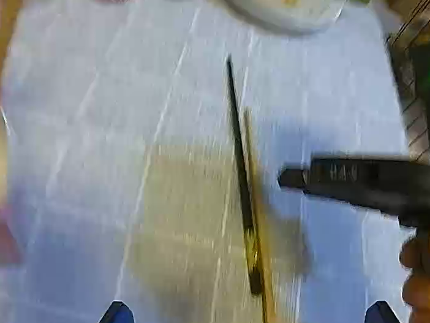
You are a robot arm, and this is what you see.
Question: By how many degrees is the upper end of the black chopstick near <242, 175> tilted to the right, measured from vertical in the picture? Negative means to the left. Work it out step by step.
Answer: Ends: upper <227, 56>; lower <257, 295>
Result: -7

